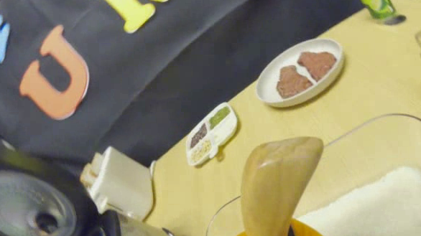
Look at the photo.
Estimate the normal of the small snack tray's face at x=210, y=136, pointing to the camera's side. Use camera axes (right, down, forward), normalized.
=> x=-0.73, y=-0.56, z=-0.39
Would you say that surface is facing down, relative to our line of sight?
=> no
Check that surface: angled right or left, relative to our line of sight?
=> left
